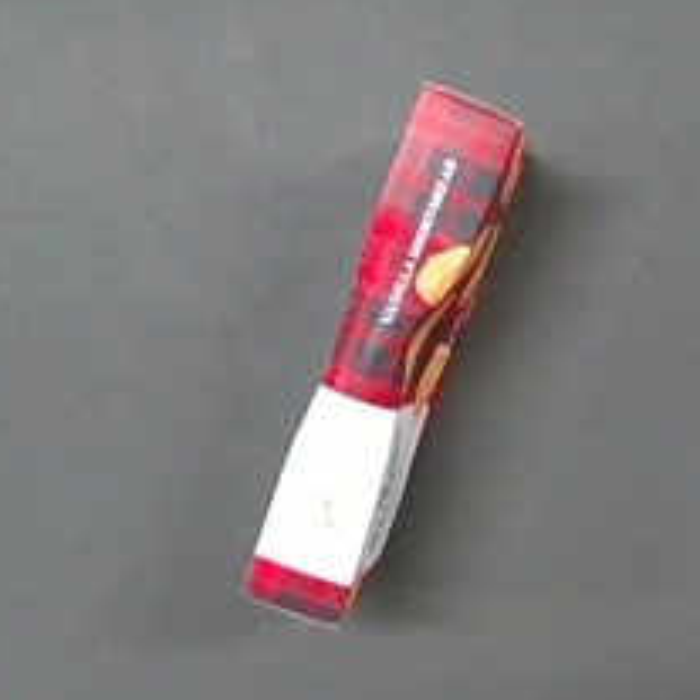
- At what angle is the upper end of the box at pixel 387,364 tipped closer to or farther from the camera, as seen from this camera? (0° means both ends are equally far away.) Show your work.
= Ends: upper 479,102; lower 299,615
Axis, lower to upper (right, down, forward): x=0.33, y=-0.94, z=-0.04
Result: closer by 3°
